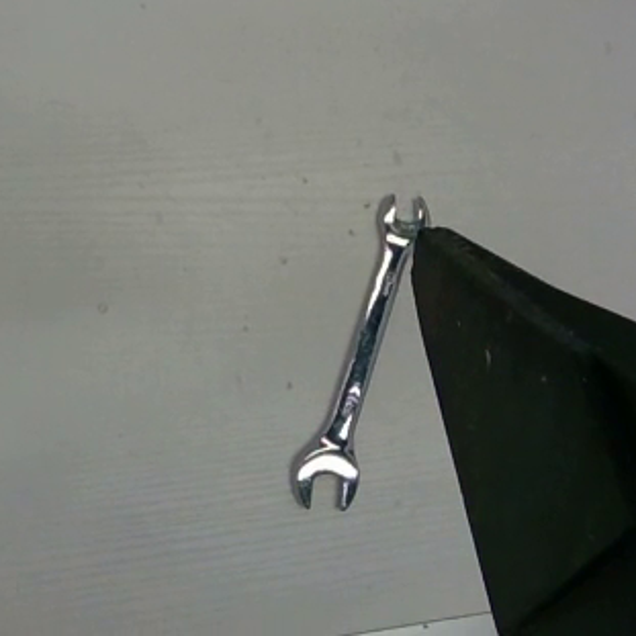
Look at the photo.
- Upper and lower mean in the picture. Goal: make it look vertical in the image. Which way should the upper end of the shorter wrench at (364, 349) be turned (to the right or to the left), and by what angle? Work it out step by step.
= Ends: upper (410, 195); lower (315, 511)
Result: turn it to the left by 17°
